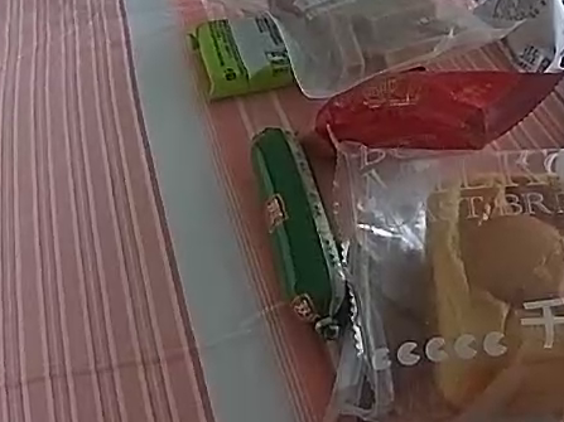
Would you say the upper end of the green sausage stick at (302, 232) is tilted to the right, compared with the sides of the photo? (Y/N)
N
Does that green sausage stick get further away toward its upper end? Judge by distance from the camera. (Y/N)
Y
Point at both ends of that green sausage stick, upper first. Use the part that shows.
(272, 126) and (332, 338)
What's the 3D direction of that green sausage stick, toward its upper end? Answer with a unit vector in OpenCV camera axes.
x=-0.19, y=-0.73, z=0.65
